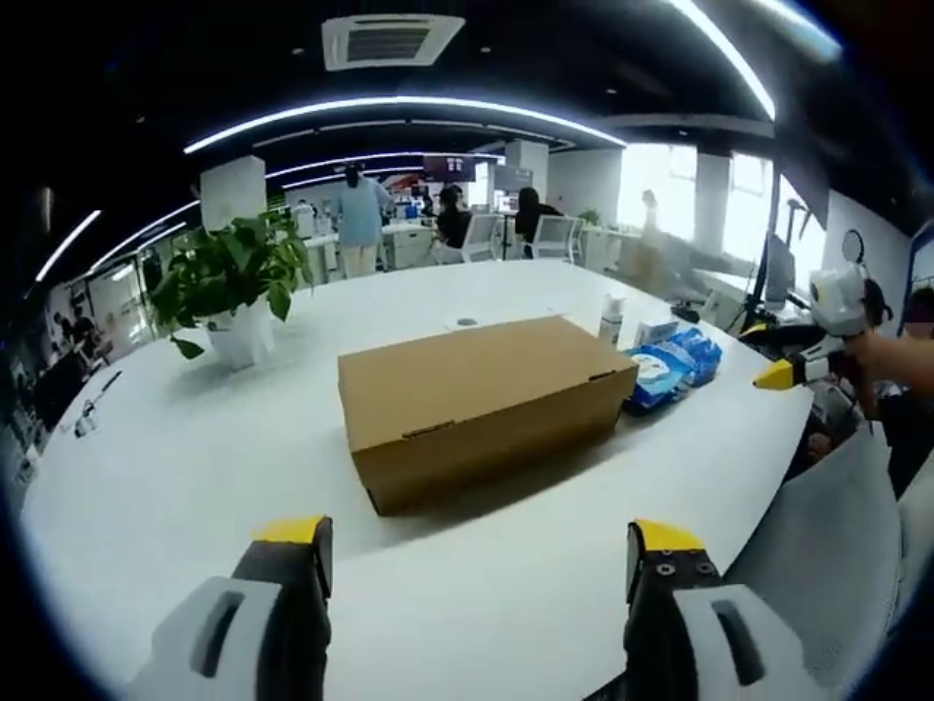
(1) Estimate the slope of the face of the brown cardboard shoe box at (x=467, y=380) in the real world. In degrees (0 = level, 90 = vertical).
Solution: 1°
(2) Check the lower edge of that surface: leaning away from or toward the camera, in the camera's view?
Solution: Toward
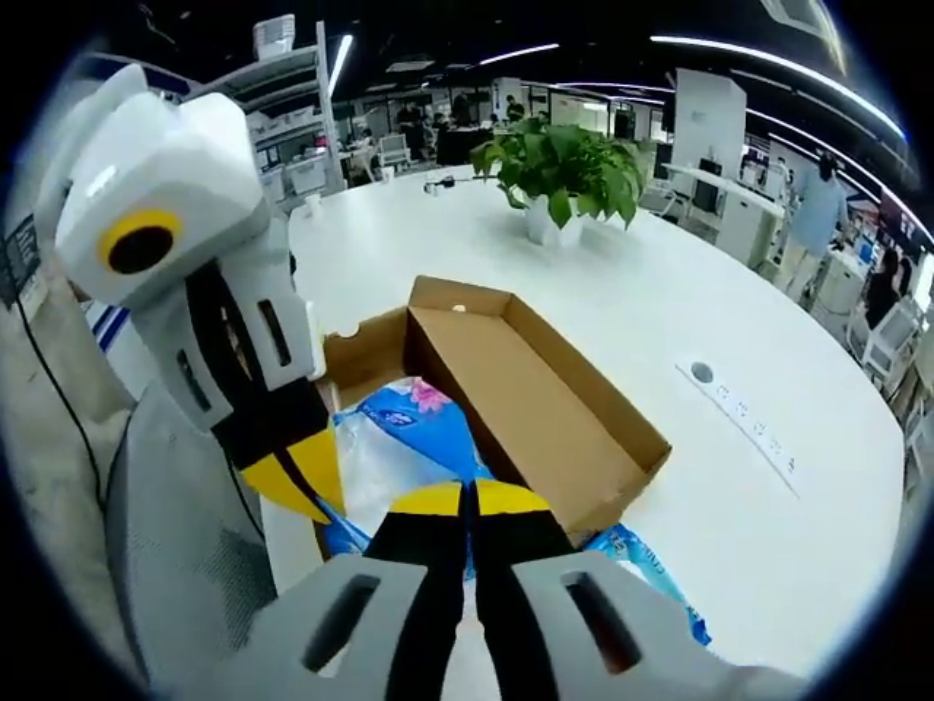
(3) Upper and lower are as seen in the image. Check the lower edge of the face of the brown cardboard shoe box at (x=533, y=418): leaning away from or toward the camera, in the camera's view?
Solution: Toward
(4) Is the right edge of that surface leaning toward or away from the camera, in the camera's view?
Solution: Away
